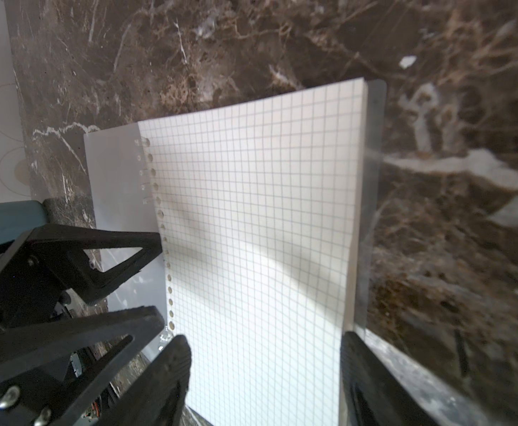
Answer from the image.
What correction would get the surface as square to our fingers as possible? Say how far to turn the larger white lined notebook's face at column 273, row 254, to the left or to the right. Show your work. Normal (right, down, forward): (-0.62, 0.16, -0.77)
Fingers: (0.02, -0.45, 0.89)
Result: Turn it to the right by 38 degrees
